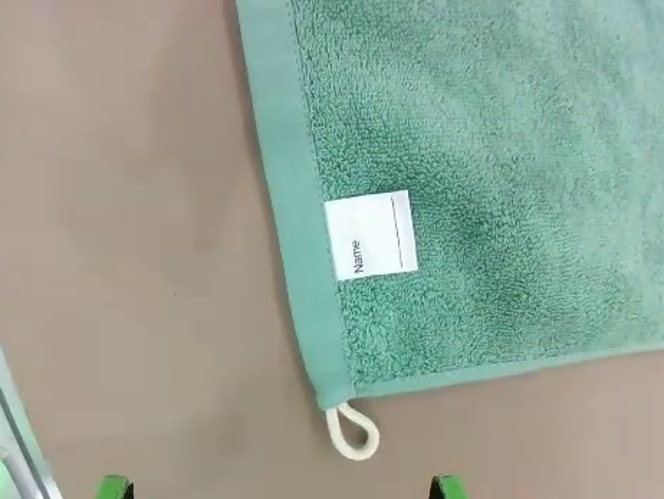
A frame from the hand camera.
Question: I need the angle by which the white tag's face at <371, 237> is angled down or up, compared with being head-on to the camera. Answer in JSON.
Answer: {"direction": "down", "degrees": 14}

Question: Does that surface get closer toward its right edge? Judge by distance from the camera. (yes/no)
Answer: no

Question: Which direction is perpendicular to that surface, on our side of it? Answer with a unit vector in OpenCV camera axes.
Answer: x=0.09, y=0.26, z=-0.96

